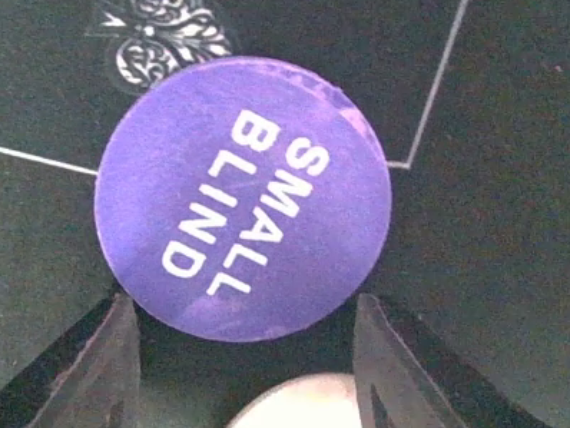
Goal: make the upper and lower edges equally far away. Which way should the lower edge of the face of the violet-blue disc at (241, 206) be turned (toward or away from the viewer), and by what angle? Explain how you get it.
Normal (right, down, forward): [0.12, 0.35, -0.93]
Result: Turn it 20 degrees toward the viewer.
